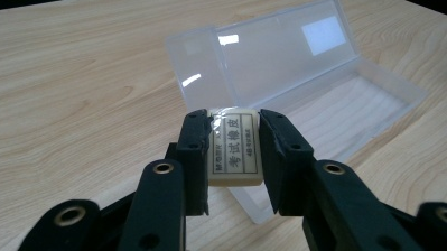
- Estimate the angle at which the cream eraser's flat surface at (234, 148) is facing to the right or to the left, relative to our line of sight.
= 5° right.
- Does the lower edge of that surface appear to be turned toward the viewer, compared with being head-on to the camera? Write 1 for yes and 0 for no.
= 1
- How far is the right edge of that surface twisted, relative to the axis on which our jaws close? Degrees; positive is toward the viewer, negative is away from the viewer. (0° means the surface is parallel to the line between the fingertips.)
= 0
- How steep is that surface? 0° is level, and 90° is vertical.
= 9°.
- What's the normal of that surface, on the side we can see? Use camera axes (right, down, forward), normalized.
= x=0.04, y=-0.54, z=-0.84
